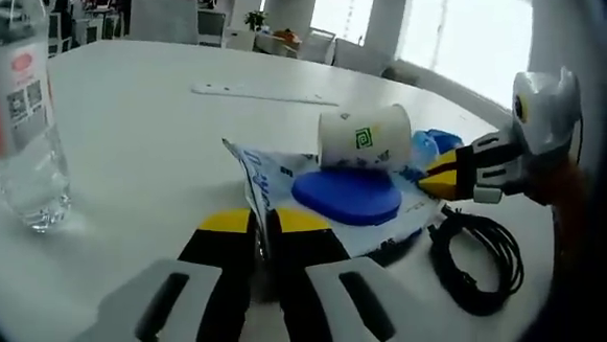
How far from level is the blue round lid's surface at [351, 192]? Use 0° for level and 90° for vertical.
8 deg

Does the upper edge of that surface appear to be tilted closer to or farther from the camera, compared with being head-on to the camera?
farther

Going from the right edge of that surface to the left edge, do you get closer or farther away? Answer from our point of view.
closer

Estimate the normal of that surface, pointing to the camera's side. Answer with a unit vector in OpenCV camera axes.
(0.25, -0.86, -0.44)

